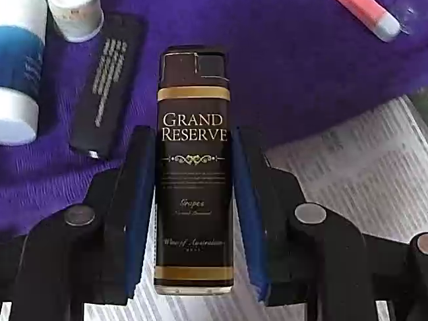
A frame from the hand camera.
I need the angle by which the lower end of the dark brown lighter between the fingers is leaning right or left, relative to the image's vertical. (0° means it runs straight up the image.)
left by 2 degrees
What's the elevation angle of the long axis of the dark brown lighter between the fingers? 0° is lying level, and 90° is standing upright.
8 degrees
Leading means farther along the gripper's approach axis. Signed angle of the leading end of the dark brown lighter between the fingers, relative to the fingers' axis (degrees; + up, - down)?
48
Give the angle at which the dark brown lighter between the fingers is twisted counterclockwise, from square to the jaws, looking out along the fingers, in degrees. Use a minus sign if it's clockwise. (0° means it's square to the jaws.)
-2
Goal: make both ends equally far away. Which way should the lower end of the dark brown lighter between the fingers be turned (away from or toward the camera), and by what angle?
turn it away from the camera by 8 degrees
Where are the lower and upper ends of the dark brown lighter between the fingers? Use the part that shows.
column 190, row 294 and column 197, row 47
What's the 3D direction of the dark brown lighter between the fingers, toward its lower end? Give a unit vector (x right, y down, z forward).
[-0.01, 0.99, -0.15]
